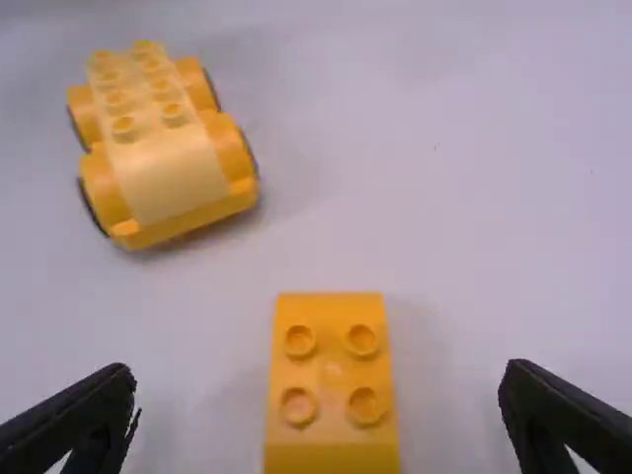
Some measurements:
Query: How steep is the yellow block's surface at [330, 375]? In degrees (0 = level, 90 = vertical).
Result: 1 deg
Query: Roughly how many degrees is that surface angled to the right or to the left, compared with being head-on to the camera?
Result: 0 deg
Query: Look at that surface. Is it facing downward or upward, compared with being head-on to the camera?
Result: Up
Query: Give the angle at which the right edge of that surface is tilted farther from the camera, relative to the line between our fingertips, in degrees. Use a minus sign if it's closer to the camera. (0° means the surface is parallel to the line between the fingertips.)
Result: -1
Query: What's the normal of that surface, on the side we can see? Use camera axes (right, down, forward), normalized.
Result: x=-0.03, y=-0.62, z=-0.79
